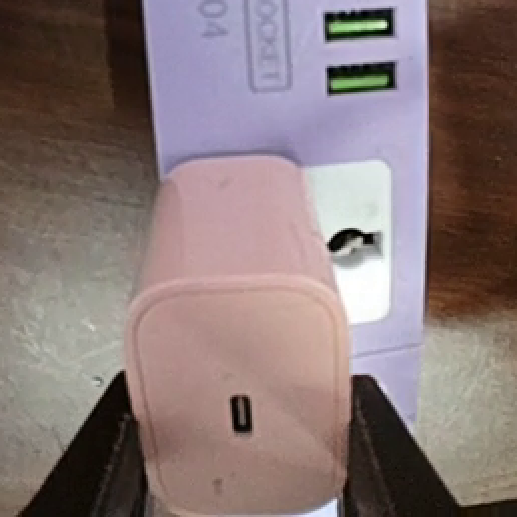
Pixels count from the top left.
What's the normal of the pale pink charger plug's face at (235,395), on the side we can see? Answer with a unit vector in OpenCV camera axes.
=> [0.06, 0.42, -0.91]
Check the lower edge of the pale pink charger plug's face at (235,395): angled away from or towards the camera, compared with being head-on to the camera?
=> Away
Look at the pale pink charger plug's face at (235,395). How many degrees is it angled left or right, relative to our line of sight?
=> Right by 2°
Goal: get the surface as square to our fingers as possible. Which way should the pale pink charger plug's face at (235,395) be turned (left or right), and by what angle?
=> Turn it left by 3°
